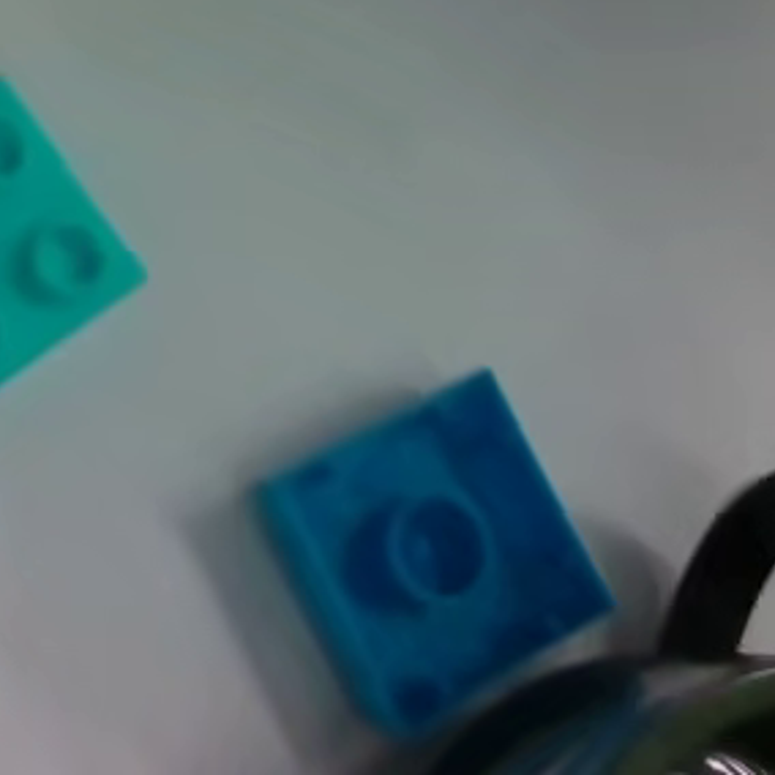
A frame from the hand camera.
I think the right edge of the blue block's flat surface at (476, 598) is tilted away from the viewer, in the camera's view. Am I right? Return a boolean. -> True
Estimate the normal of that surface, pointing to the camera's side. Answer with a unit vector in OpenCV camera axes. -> (0.34, -0.15, -0.93)
